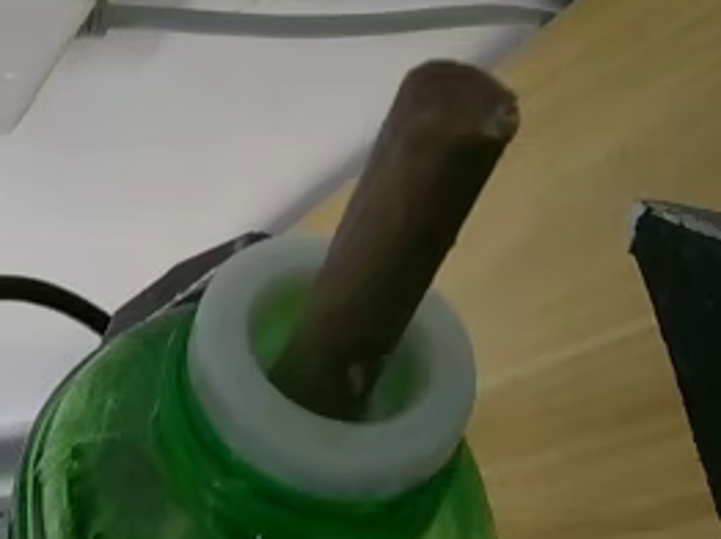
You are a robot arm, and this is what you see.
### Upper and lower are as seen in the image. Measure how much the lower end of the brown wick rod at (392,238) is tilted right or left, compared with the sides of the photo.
25 deg left

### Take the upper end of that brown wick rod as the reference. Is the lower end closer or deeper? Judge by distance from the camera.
deeper

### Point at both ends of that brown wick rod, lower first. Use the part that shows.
(312,411) and (470,66)

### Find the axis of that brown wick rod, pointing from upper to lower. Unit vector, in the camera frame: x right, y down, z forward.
(-0.35, 0.77, 0.53)

